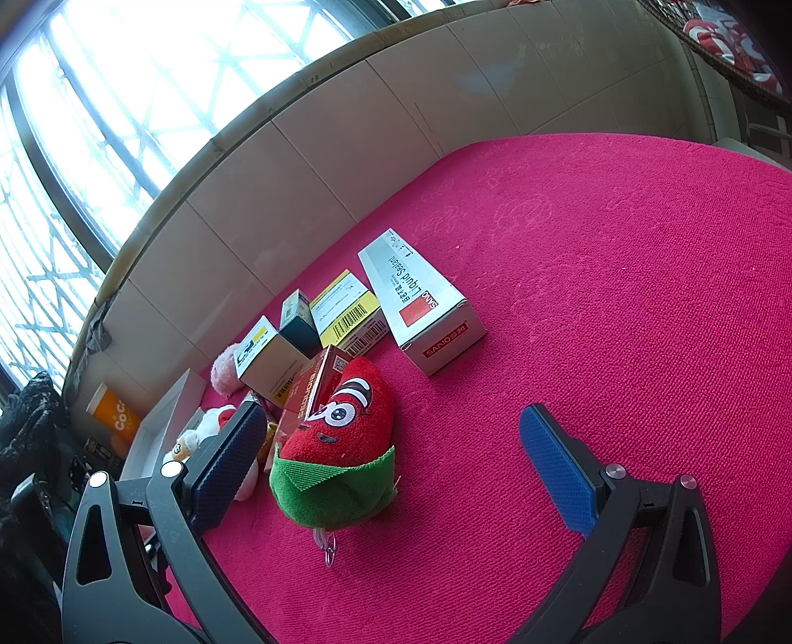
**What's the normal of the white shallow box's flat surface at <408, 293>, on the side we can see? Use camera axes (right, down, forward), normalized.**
(-0.57, -0.64, -0.51)

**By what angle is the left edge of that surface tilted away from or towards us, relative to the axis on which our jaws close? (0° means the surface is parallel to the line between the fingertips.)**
36° away from us.

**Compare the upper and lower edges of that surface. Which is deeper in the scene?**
The upper edge.

